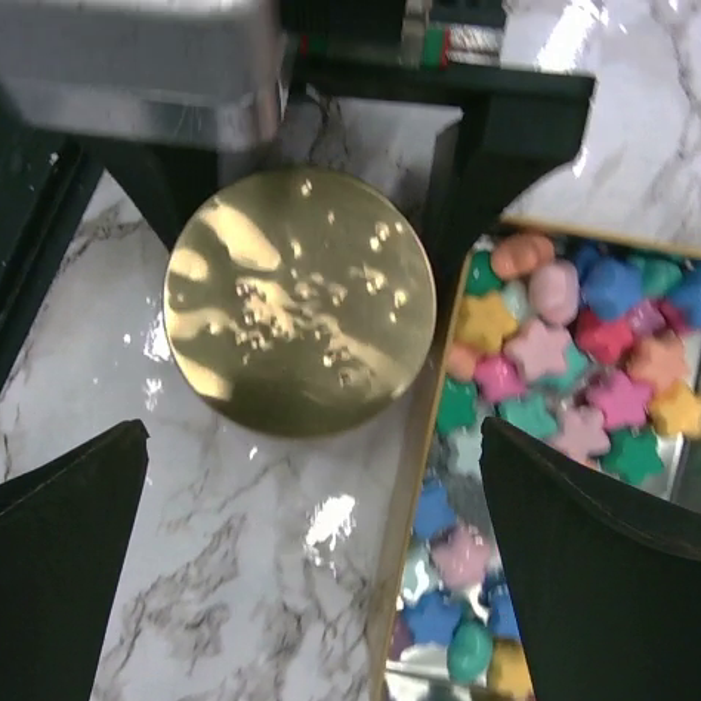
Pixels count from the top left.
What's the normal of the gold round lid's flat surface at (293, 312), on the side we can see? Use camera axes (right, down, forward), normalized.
x=0.02, y=0.07, z=-1.00

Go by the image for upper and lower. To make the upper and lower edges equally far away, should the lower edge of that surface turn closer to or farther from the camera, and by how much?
0 degrees

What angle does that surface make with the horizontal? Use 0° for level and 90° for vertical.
0 degrees

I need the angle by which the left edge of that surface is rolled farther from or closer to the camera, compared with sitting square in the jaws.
farther by 1 degree

